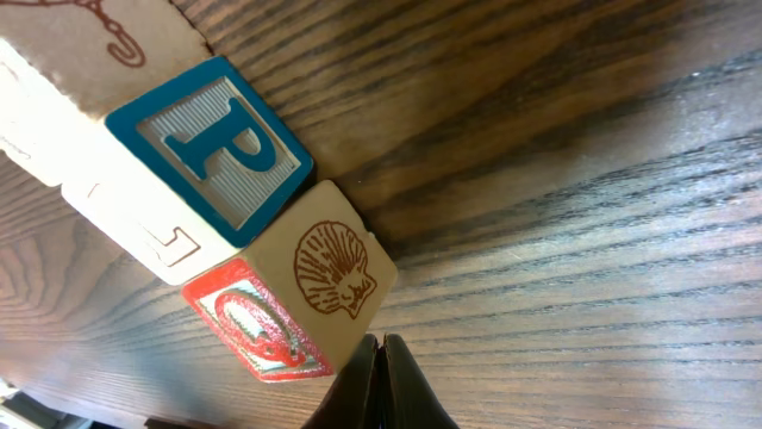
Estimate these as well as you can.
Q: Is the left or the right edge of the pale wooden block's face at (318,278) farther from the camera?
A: Right.
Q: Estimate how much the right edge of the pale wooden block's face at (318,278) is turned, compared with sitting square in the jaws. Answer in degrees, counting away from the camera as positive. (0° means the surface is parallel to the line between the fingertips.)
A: 45
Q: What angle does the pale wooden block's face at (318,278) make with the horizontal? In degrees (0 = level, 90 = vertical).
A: 84 degrees.
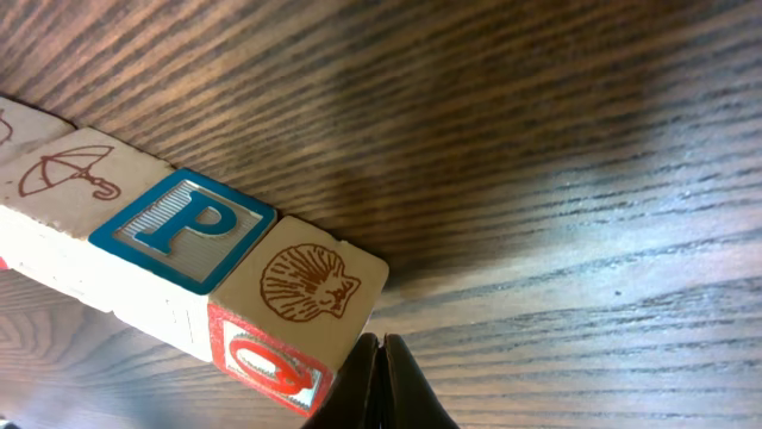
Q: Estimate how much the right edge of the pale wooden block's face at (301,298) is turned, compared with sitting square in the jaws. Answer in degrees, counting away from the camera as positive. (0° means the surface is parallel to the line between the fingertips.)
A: 13
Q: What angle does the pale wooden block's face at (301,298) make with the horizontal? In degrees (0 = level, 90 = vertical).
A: 84 degrees.
